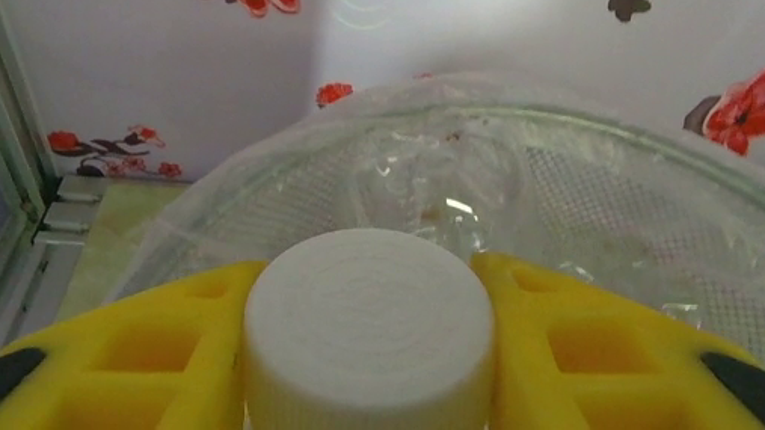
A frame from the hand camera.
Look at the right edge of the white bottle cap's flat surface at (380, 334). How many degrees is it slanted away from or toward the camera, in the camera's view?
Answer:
away by 4°
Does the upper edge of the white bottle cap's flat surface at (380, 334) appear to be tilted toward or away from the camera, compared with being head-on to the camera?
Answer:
away
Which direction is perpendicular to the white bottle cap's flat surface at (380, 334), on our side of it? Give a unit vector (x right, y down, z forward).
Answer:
(0.06, -0.73, -0.68)
